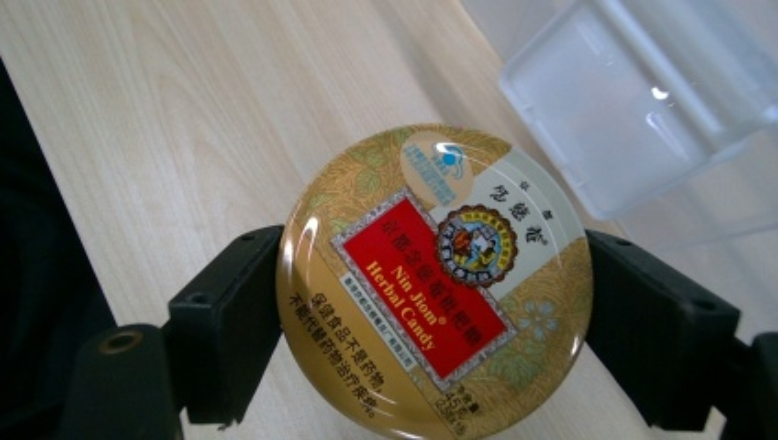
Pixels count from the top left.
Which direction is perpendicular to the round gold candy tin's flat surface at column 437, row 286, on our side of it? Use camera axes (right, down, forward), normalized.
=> [-0.01, -0.11, -0.99]
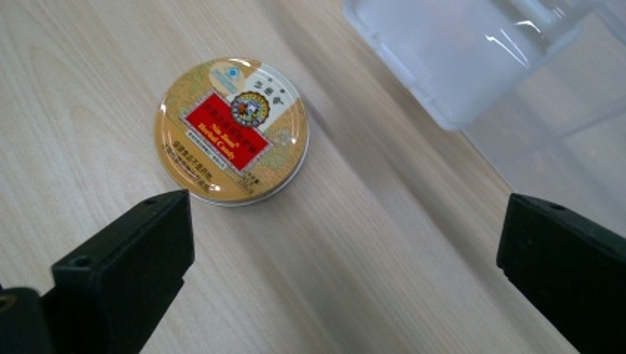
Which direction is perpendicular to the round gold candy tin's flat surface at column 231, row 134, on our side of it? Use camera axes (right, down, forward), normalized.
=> [0.05, -0.21, -0.98]
